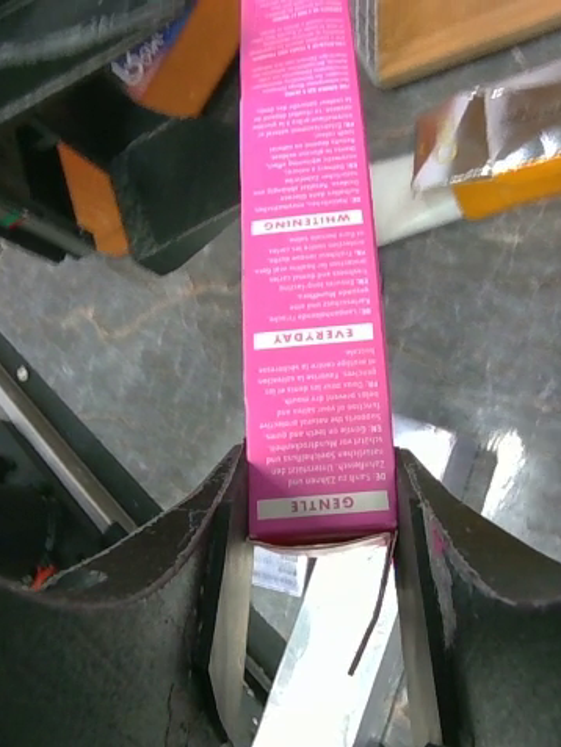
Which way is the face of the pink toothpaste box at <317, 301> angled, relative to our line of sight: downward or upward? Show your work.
Normal (right, down, forward): x=-0.15, y=-0.32, z=-0.93
Result: up
